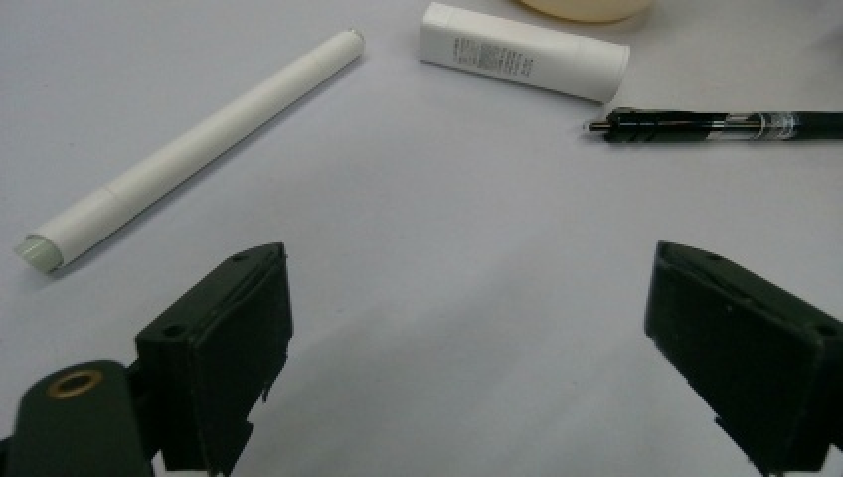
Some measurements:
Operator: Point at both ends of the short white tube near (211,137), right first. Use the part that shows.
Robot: (360,34) and (30,262)
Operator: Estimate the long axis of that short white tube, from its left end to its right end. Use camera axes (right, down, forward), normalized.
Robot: [0.57, -0.67, 0.48]
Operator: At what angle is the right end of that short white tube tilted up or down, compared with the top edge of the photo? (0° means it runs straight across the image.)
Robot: Up by 34°
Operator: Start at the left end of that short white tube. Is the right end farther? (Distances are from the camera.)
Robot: Yep
